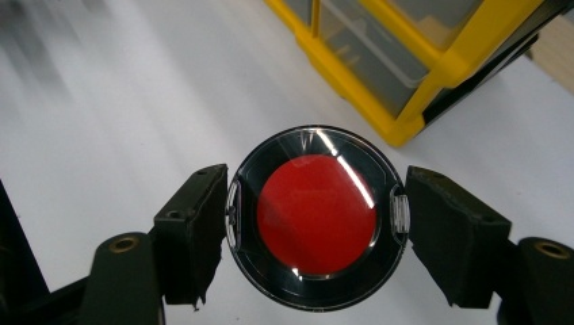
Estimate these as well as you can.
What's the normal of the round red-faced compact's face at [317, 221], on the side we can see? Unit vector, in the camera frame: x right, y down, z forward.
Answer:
(-0.03, -0.17, -0.99)
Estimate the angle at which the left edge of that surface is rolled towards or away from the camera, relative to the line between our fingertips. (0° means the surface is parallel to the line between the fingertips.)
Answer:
away by 2 degrees
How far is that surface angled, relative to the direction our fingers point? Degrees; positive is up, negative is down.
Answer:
28
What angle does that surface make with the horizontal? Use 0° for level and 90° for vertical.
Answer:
7 degrees
